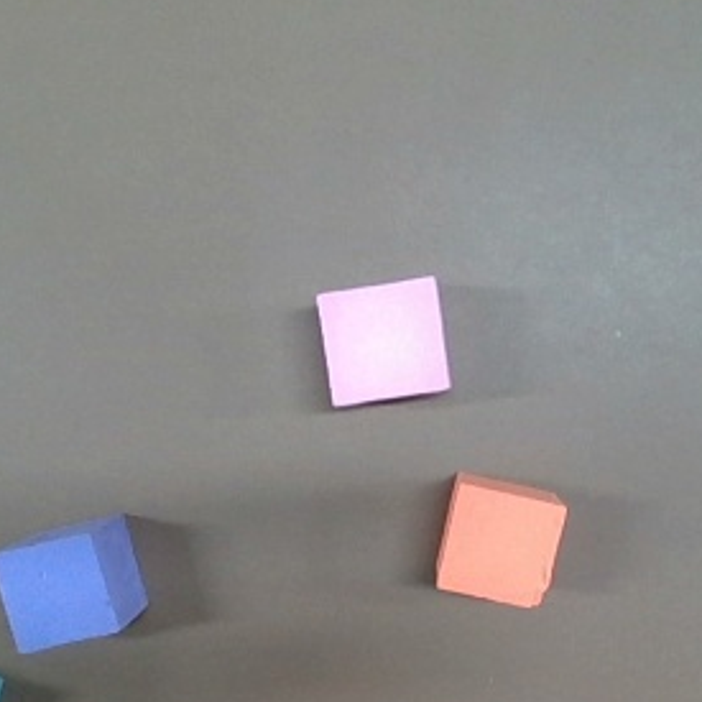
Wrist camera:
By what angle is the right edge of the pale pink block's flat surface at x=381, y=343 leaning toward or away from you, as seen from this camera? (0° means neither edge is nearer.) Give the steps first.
Normal (right, down, forward): (-0.11, 0.00, -0.99)
Result: 5 deg toward
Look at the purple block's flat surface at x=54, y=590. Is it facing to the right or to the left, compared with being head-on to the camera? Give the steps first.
Normal (right, down, forward): (-0.11, 0.00, -0.99)
Result: left
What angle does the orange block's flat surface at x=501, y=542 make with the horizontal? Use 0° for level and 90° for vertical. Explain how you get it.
Normal (right, down, forward): (-0.12, -0.02, -0.99)
Up: (-0.10, 0.00, -0.99)
Result: 1 deg
